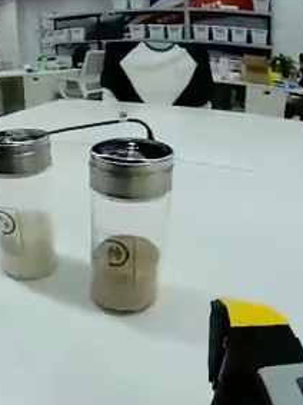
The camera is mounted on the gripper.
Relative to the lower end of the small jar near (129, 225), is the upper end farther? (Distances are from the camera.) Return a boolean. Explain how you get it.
Ends: upper (132, 139); lower (123, 312)
Axis, lower to upper (right, down, forward): (0.06, -0.90, -0.44)
Result: false
